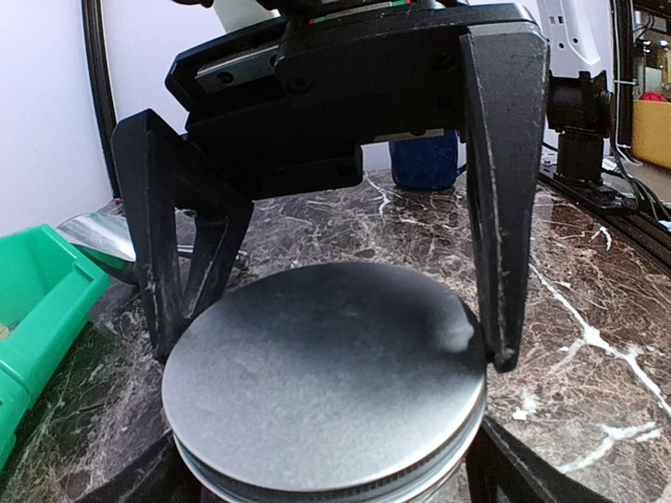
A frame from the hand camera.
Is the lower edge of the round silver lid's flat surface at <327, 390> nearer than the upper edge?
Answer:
Yes.
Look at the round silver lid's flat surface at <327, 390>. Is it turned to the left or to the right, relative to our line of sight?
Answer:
To the left.
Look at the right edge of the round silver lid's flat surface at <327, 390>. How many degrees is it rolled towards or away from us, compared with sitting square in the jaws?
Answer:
Towards us by 6 deg.
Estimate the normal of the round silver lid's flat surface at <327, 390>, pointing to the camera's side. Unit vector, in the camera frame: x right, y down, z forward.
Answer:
x=-0.12, y=-0.88, z=-0.47
